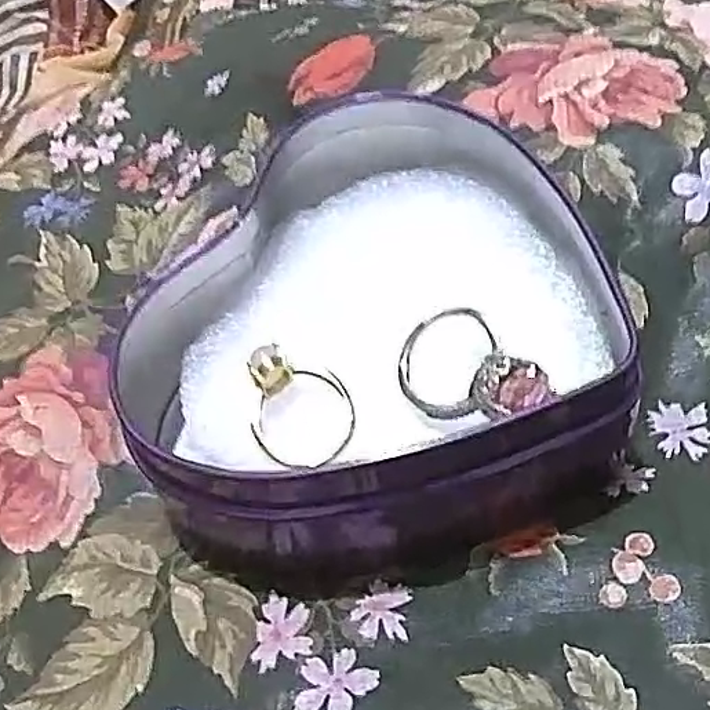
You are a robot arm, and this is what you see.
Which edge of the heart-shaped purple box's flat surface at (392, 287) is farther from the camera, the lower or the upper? Upper
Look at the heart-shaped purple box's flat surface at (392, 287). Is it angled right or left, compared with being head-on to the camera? Left
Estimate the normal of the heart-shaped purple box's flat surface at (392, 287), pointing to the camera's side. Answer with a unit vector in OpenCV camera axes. x=-0.26, y=-0.65, z=-0.71
